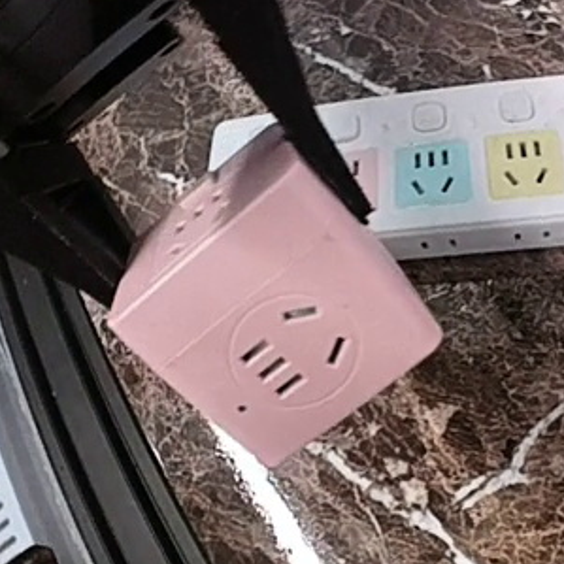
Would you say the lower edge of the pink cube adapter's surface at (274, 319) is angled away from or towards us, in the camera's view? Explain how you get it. Normal (right, down, forward): (0.10, 0.38, -0.92)
Result: Away
